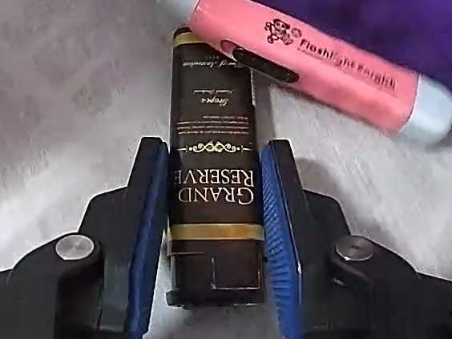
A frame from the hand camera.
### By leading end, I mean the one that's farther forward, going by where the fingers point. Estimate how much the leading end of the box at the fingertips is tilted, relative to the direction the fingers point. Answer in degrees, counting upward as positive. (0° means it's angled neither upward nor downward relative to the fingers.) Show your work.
Ends: upper [208, 27]; lower [216, 306]
Axis, lower to upper (right, down, forward): [-0.04, -0.92, 0.39]
Fingers: [-0.02, -0.52, 0.86]
Result: 36

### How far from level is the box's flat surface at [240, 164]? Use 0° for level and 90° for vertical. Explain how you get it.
Normal (right, down, forward): [0.07, -0.39, -0.92]
Up: [0.03, -0.33, -0.94]
Result: 4 deg.

